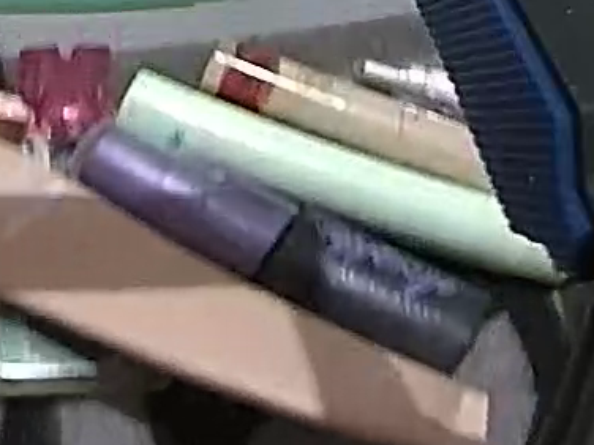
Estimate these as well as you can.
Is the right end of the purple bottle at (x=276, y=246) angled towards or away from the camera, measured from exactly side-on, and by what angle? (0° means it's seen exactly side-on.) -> towards the camera by 7 degrees
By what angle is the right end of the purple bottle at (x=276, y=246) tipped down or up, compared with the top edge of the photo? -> down by 26 degrees
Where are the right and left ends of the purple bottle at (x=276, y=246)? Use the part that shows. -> (x=478, y=334) and (x=81, y=140)
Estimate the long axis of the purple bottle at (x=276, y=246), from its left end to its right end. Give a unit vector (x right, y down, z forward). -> [0.88, 0.47, -0.12]
